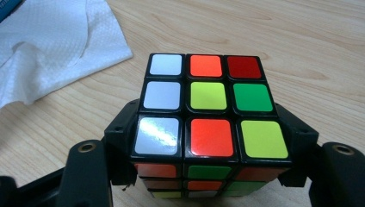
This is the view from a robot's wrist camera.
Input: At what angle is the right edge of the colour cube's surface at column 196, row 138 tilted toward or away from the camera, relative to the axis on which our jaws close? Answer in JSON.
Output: {"direction": "none", "degrees": 0}
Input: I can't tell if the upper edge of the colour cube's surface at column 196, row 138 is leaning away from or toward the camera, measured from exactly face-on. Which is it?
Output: Away.
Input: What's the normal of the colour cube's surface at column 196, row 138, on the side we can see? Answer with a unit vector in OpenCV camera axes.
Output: [0.02, -0.56, -0.83]
